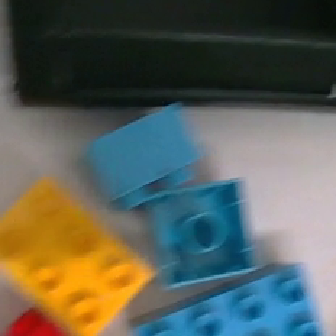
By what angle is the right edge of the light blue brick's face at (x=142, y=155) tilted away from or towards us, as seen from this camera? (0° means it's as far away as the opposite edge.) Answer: Away by 8°.
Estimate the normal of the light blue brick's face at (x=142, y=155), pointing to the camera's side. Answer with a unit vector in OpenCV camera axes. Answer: (0.19, -0.11, -0.98)
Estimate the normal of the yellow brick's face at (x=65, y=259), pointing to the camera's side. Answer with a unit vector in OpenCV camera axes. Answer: (0.19, -0.10, -0.98)
